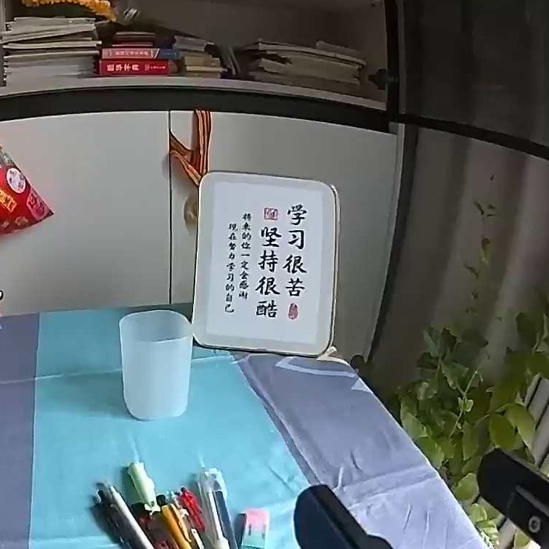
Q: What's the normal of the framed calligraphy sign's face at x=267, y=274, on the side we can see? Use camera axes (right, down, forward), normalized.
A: (0.12, -0.09, -0.99)
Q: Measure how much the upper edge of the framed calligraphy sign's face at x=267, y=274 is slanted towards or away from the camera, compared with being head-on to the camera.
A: away by 5 degrees
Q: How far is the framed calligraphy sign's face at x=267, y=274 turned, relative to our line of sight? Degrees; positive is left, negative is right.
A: -6
